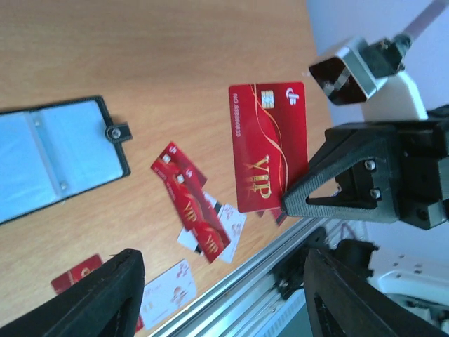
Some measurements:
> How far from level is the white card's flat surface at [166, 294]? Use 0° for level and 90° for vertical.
0 degrees
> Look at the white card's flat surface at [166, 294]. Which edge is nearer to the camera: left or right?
The left edge
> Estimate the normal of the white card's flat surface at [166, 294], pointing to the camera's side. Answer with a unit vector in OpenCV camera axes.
x=0.66, y=-0.06, z=-0.75
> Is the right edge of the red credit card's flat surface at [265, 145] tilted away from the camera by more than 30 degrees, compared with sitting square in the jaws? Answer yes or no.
No
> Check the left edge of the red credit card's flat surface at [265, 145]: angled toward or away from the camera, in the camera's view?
Toward the camera
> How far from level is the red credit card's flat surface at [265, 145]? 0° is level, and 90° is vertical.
30 degrees
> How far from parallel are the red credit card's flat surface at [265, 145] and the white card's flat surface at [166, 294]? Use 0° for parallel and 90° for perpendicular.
30 degrees
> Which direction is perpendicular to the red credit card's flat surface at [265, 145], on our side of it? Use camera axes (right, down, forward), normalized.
x=0.22, y=0.13, z=-0.97
